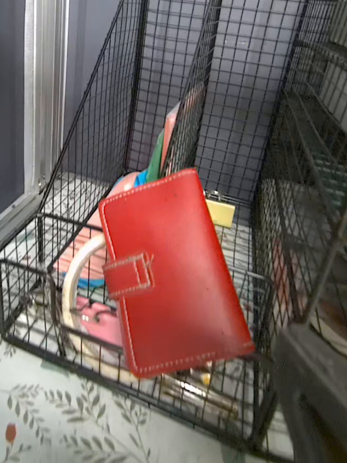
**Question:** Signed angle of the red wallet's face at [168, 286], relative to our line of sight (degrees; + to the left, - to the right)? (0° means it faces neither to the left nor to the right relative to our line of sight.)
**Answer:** 14

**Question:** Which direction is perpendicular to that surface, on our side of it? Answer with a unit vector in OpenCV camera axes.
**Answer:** [-0.23, -0.15, -0.96]

